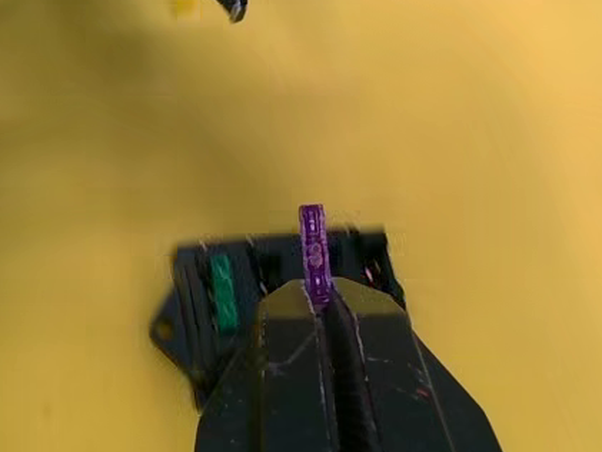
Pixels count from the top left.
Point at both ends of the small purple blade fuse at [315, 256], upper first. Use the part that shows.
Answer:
[310, 204] and [321, 308]
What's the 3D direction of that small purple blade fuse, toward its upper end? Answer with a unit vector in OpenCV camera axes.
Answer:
(-0.08, -0.84, 0.54)
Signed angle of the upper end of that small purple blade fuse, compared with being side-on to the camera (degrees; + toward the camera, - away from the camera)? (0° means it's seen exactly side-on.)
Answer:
-30
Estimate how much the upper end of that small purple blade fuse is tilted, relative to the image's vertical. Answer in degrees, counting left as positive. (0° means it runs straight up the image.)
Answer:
6
